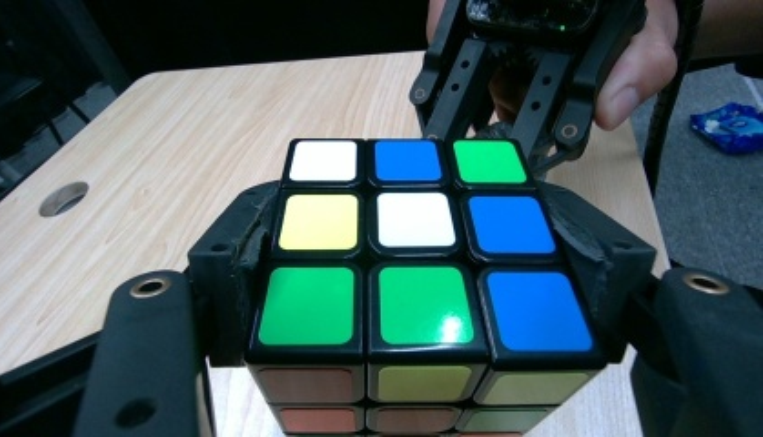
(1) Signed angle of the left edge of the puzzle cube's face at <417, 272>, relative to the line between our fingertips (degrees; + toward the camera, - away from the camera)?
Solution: 0
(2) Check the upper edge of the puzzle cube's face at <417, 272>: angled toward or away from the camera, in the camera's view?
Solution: Away from the camera.
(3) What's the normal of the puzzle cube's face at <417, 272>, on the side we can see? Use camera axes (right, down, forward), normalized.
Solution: x=0.01, y=-0.64, z=-0.77
